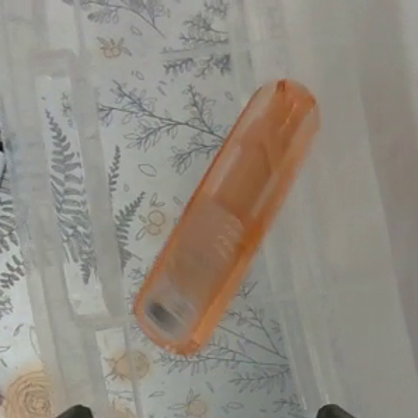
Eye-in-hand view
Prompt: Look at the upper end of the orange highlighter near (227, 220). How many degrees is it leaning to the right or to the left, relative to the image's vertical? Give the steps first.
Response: Ends: upper (302, 85); lower (158, 345)
Result: Right by 29 degrees.

